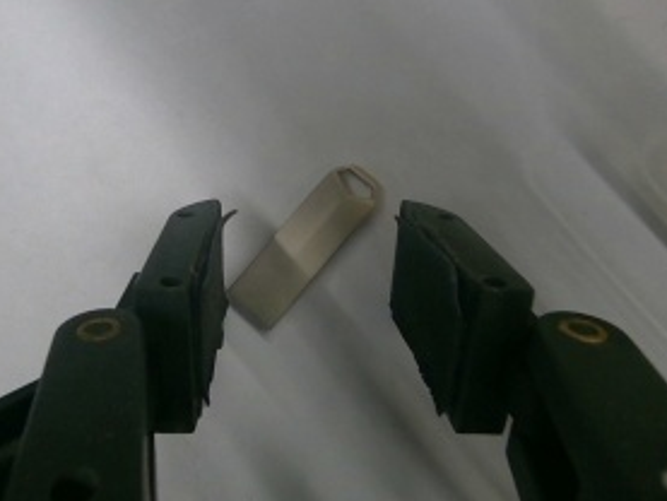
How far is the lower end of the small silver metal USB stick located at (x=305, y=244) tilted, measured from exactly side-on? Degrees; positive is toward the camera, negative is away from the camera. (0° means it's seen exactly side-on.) 10
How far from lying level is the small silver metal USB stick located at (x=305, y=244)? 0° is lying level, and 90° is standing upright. 4 deg
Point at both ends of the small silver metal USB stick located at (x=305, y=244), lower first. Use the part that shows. (x=244, y=315) and (x=367, y=172)
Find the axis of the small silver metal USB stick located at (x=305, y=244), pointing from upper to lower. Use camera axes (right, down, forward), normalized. [-0.63, 0.75, -0.20]
